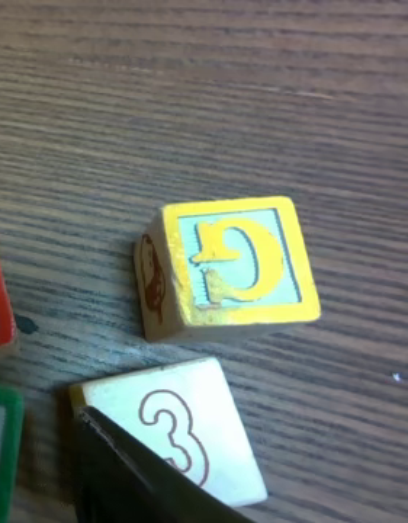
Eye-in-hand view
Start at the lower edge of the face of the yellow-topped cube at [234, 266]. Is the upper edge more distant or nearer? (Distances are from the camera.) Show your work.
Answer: Normal (right, down, forward): (0.34, -0.26, -0.90)
Result: More distant
